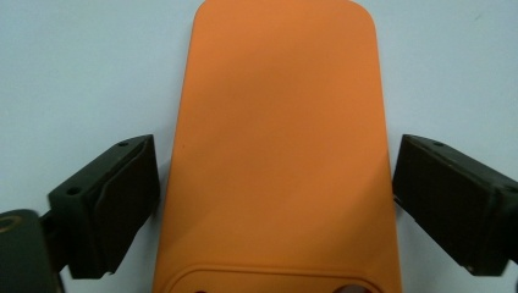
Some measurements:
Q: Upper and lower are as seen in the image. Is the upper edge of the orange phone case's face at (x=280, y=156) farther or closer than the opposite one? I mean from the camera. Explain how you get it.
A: Normal (right, down, forward): [0.01, -0.30, -0.96]
Result: farther
